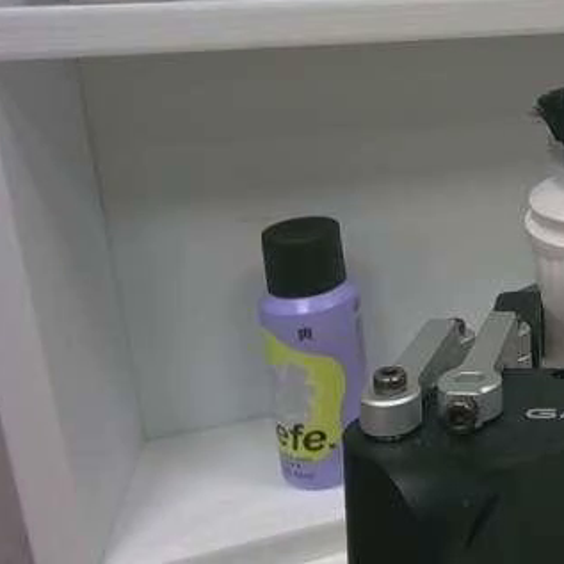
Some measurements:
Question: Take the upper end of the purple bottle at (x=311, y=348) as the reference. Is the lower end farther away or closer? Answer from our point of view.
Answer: Farther away

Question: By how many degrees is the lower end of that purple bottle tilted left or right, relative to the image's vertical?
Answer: 3 deg right

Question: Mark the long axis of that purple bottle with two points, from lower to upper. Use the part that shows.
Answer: (x=317, y=489) and (x=305, y=217)

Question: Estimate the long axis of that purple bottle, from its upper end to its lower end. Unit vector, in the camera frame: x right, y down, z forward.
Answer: [0.07, 0.96, 0.26]

